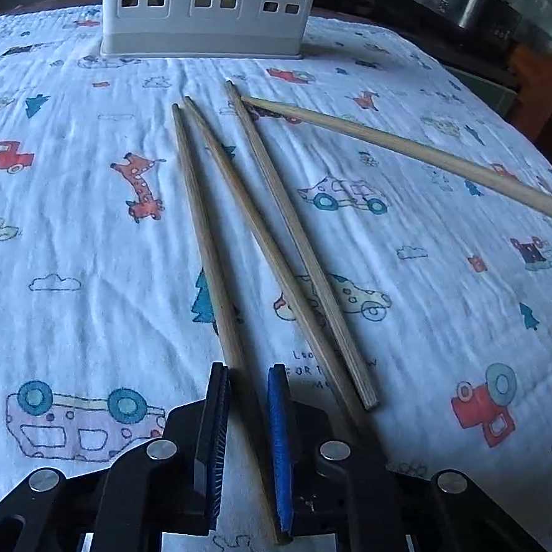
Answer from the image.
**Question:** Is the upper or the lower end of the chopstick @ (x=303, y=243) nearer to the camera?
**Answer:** Lower

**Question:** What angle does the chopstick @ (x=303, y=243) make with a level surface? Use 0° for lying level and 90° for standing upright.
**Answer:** 0°

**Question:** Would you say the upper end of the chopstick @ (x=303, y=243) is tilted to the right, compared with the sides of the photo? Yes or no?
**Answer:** No

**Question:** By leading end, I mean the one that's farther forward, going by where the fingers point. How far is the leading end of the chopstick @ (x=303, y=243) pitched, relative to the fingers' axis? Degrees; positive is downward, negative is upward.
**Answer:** -40

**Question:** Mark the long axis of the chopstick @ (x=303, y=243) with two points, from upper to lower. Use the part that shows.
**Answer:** (x=225, y=82) and (x=371, y=408)

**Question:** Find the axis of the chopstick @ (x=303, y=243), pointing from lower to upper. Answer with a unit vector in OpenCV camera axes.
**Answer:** x=-0.29, y=-0.79, z=0.54

